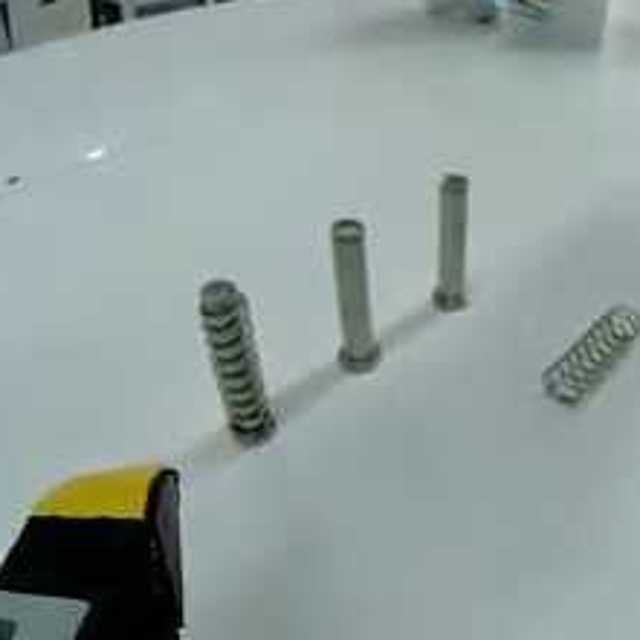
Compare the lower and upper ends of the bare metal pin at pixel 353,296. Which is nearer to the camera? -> upper
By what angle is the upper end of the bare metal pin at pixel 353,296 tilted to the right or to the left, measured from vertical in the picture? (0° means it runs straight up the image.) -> left by 6°
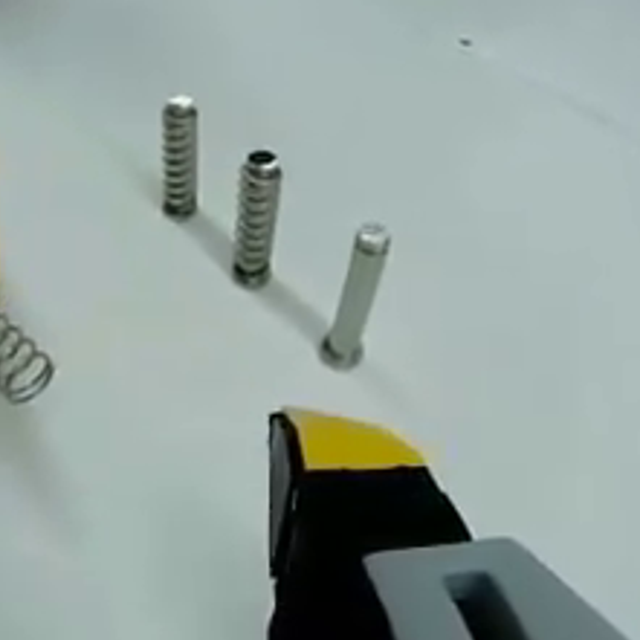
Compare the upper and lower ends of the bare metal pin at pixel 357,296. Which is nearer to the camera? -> upper
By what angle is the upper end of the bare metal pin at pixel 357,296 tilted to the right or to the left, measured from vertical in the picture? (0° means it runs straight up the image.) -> right by 17°
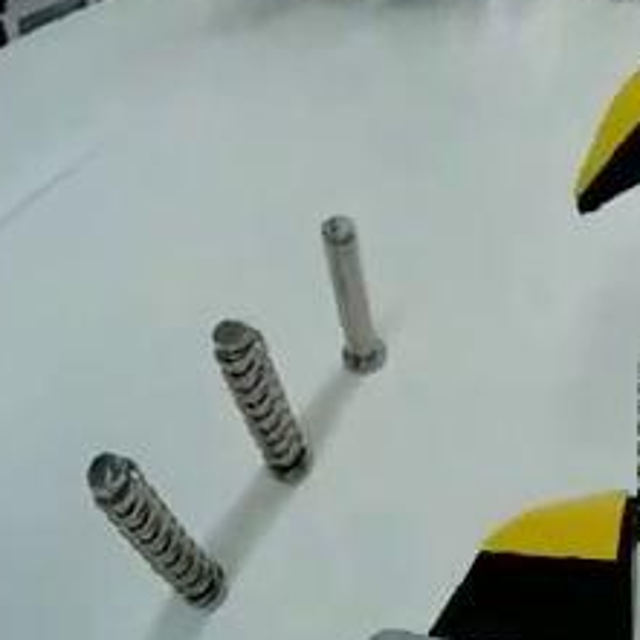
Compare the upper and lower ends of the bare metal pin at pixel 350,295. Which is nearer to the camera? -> upper
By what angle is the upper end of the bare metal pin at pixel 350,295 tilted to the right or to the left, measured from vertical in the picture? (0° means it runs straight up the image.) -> left by 12°
